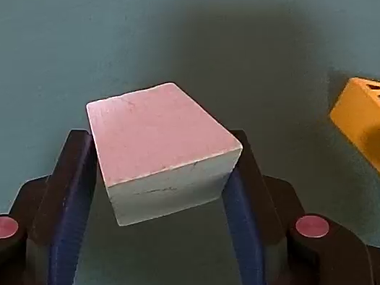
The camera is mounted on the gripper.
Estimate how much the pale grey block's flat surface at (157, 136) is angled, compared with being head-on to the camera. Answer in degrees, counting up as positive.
61

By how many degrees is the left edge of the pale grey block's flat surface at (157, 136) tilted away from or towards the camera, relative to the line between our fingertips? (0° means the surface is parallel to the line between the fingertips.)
7 deg away

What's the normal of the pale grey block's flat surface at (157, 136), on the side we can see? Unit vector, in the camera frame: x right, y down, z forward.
[-0.09, -0.86, -0.50]

